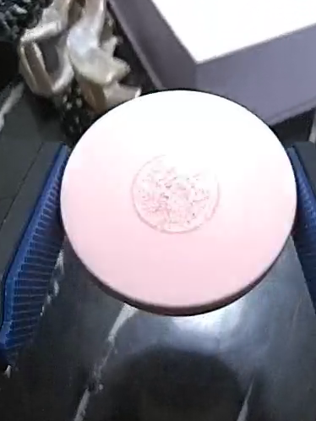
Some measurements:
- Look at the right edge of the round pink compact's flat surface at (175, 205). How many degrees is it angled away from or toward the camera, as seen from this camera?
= toward by 4 degrees
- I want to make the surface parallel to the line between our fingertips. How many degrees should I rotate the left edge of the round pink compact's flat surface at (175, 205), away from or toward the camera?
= turn it toward the camera by 4 degrees
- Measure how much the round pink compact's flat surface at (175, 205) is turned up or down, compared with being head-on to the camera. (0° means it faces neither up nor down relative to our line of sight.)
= up by 18 degrees
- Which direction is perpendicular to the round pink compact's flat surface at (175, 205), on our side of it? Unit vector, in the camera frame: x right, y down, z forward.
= [-0.10, -0.30, -0.95]
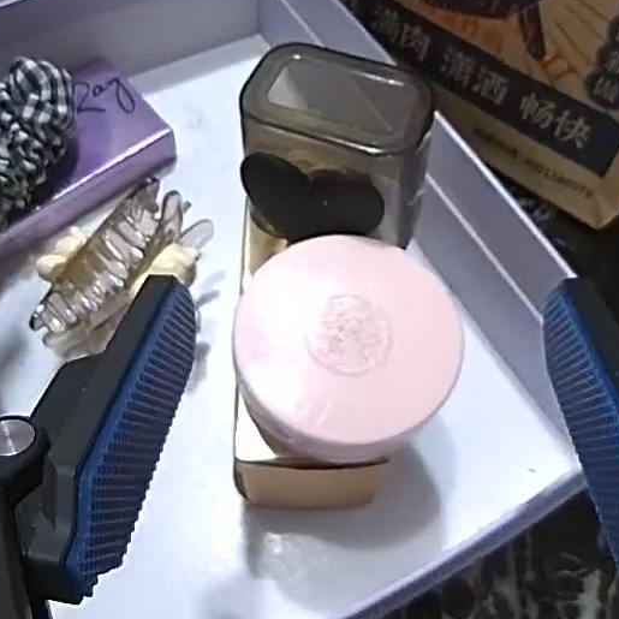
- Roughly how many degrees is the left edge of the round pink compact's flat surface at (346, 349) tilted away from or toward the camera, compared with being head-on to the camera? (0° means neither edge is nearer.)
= toward by 4 degrees
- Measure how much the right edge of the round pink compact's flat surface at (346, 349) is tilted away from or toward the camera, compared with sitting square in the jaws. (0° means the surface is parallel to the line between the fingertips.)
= away by 5 degrees
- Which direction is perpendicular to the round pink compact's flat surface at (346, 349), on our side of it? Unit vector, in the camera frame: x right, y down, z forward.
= [0.02, -0.40, -0.92]
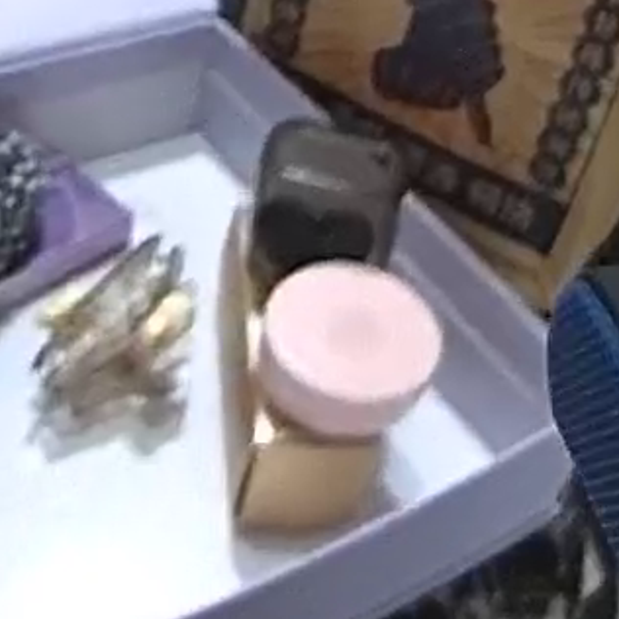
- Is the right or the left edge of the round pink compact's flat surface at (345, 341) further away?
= right
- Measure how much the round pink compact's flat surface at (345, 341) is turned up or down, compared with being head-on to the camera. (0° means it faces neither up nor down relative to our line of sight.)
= up by 40 degrees
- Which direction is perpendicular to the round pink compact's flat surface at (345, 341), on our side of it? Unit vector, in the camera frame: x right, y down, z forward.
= [0.18, -0.65, -0.73]
